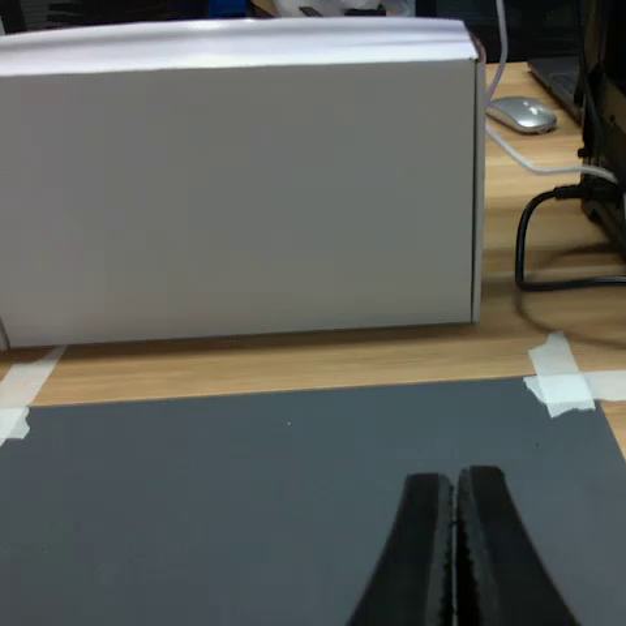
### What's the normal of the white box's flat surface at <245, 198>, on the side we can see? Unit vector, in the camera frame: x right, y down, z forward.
[-0.04, 0.58, -0.82]

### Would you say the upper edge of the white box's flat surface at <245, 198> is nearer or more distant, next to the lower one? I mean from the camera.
Nearer

